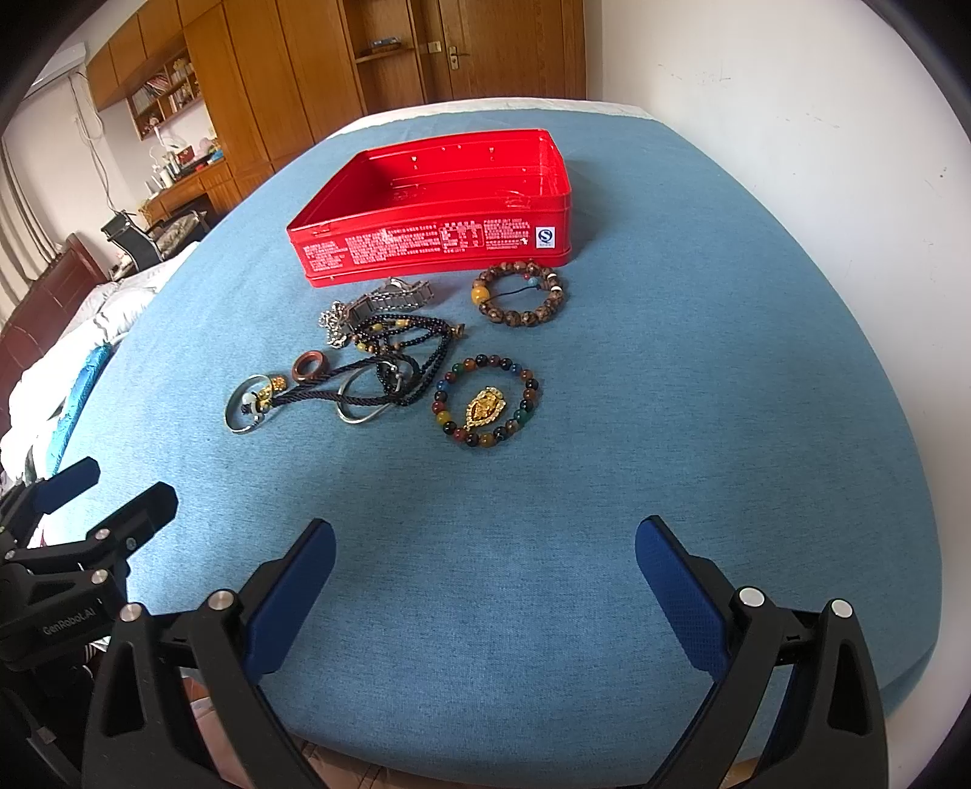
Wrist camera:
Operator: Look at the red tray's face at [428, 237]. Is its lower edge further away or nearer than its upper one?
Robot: Further away
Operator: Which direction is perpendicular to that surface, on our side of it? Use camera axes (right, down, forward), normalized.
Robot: [-0.05, 0.80, -0.60]
